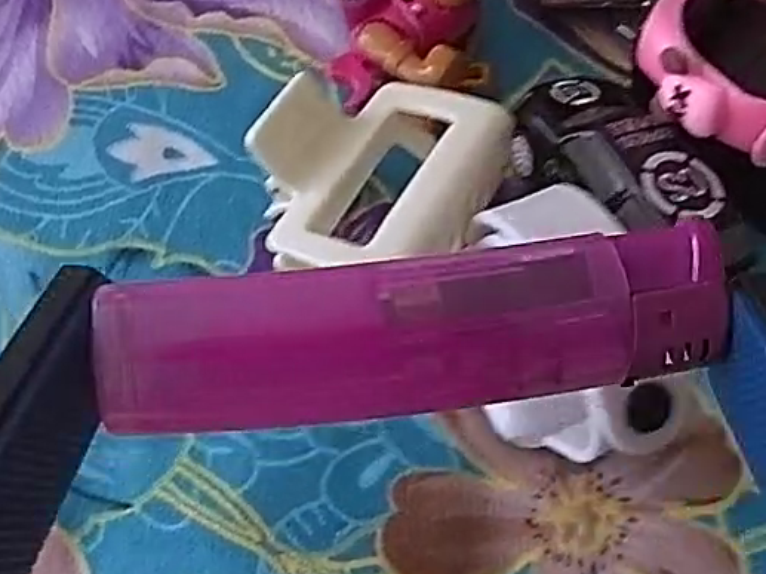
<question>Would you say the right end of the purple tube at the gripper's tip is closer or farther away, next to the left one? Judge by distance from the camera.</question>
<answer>farther away</answer>
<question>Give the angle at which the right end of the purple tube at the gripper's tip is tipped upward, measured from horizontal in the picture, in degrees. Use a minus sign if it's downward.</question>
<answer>8</answer>
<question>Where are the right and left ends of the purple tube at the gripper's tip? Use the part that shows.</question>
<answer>column 727, row 286 and column 94, row 371</answer>
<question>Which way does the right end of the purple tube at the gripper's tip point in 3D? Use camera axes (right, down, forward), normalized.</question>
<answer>[0.99, -0.12, 0.11]</answer>
